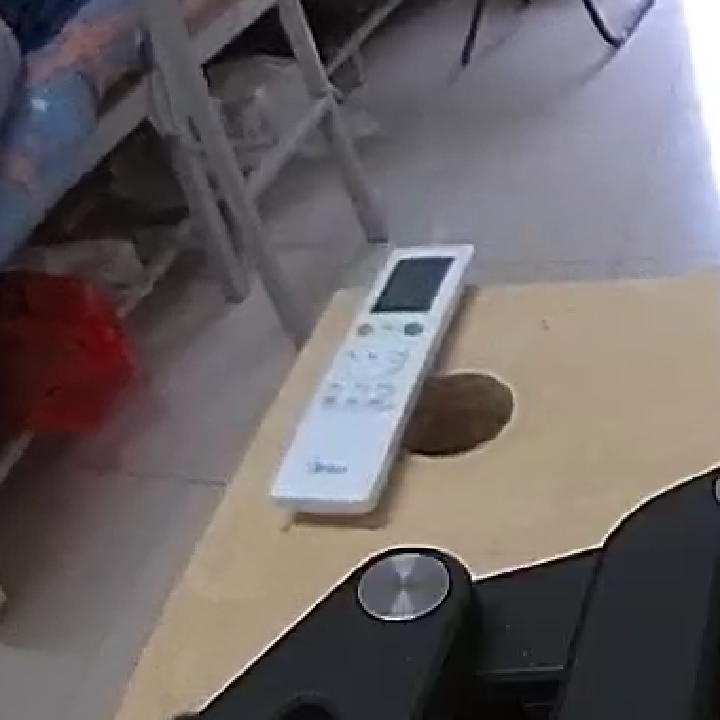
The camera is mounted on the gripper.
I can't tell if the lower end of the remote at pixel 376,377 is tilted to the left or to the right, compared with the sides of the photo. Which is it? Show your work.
Ends: lower 310,522; upper 448,233
Result: Left

